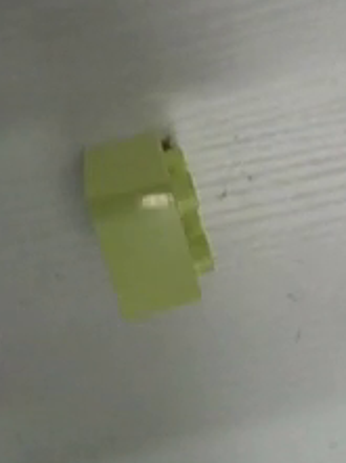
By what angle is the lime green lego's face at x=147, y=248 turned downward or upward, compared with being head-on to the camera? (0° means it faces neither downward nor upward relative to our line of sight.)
33 degrees down
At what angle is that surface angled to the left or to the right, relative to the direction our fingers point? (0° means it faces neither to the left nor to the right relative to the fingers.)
6 degrees right
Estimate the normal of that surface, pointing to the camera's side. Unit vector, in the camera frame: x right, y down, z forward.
x=0.07, y=0.52, z=-0.85
